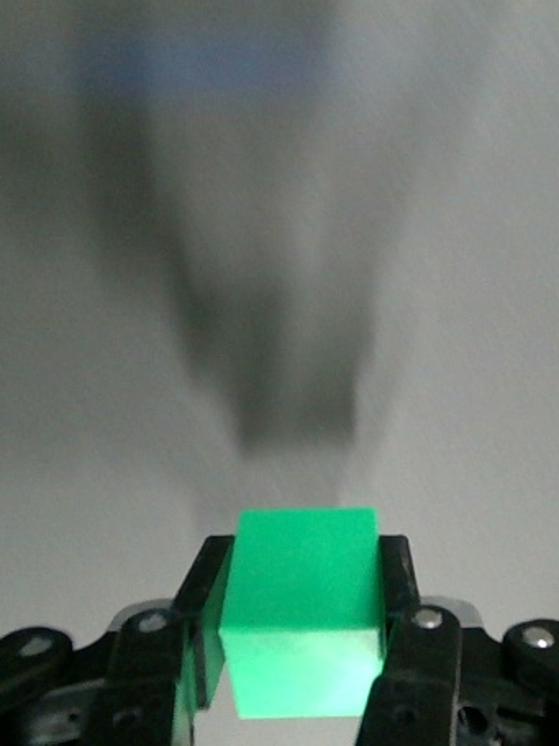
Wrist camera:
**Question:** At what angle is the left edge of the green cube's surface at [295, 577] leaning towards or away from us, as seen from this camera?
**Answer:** 2 degrees away from us.

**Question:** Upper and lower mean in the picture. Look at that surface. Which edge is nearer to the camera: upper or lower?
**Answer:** The lower edge.

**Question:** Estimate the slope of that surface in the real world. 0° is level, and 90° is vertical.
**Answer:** 88 degrees.

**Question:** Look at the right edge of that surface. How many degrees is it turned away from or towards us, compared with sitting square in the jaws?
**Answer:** 3 degrees away from us.

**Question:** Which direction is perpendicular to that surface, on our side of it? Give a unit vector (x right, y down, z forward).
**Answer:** [-0.03, -0.83, -0.55]

